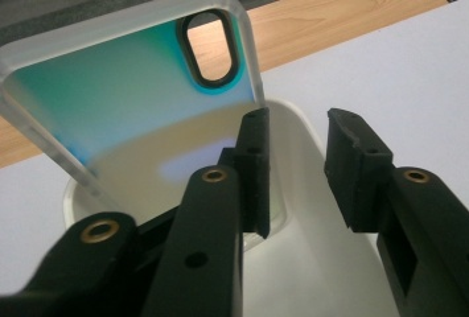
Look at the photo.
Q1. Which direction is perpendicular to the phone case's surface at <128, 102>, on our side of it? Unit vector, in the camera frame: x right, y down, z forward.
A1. (0.37, 0.67, -0.64)

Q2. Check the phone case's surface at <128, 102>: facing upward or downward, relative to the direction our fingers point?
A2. downward

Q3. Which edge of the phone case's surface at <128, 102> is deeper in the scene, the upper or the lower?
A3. the lower edge

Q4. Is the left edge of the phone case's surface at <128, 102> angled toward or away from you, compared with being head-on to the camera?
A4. toward me

